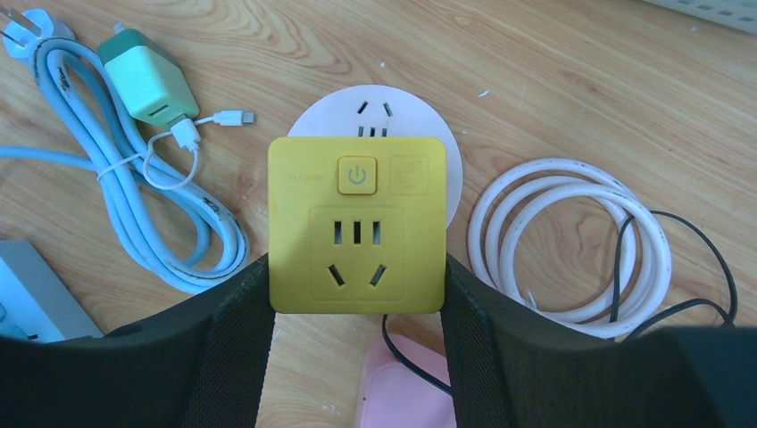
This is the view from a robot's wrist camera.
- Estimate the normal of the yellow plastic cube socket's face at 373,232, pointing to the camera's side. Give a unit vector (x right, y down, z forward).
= [0.02, 0.05, -1.00]
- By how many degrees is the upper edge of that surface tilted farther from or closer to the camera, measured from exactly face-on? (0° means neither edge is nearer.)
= 6° closer to the camera
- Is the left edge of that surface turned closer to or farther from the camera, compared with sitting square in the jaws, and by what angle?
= 1° closer to the camera
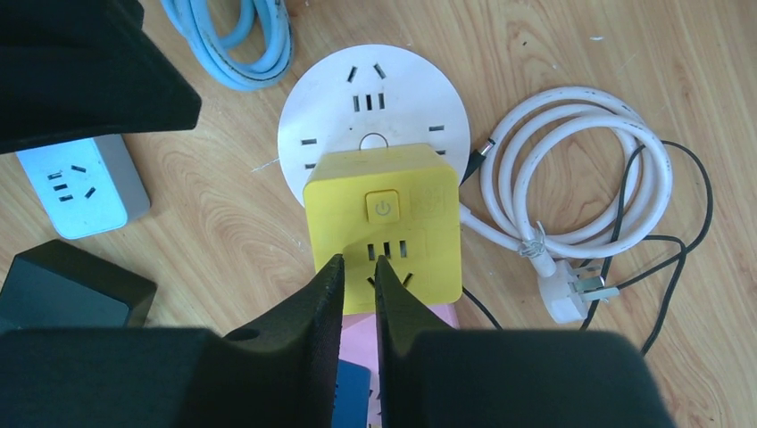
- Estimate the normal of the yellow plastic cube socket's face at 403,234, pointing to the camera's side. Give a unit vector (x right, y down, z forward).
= [0.02, 0.29, -0.96]
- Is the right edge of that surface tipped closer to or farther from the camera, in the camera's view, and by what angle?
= 5° farther from the camera
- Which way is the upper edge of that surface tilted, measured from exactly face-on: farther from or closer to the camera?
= Closer to the camera
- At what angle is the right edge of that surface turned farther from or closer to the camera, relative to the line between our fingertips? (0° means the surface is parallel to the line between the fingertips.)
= 1° farther from the camera
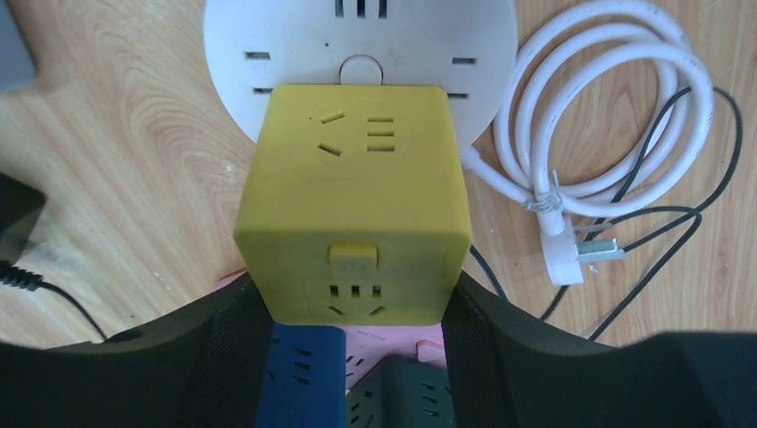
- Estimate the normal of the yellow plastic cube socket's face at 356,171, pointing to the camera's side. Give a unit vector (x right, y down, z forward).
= [0.02, -0.59, -0.81]
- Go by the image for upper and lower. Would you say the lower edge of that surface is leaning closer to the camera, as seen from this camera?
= Yes
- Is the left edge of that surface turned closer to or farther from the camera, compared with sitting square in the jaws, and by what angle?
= 1° closer to the camera
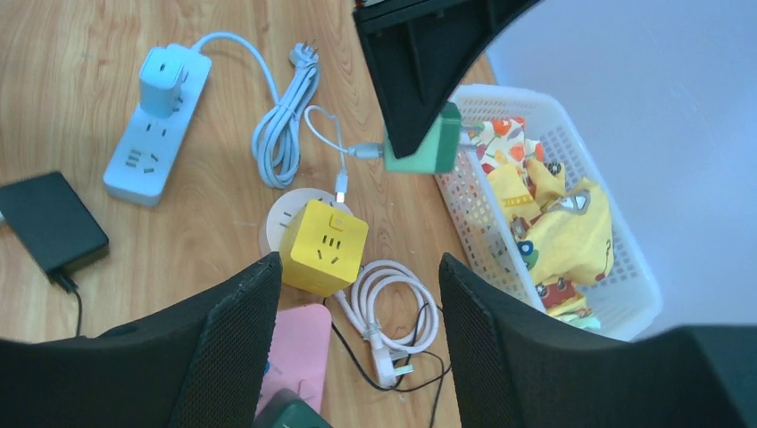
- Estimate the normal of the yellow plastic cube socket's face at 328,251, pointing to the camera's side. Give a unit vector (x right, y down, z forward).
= [0.49, -0.37, -0.79]
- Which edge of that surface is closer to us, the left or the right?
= The left edge
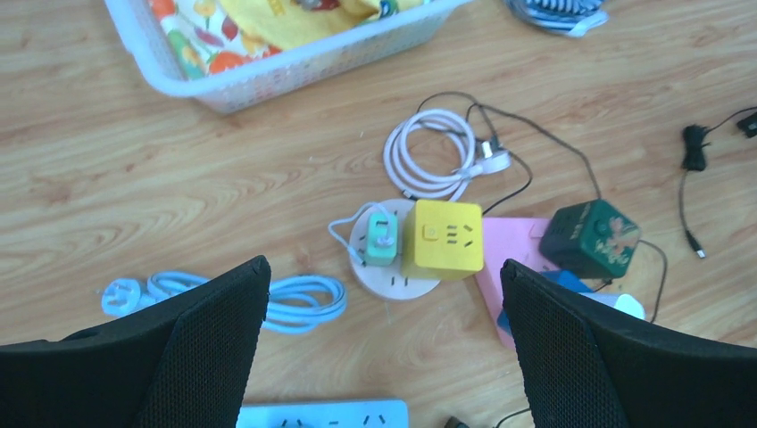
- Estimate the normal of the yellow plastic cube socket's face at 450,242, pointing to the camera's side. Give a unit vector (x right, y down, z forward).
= [0.13, -0.30, -0.95]
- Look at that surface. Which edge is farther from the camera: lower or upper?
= The upper edge
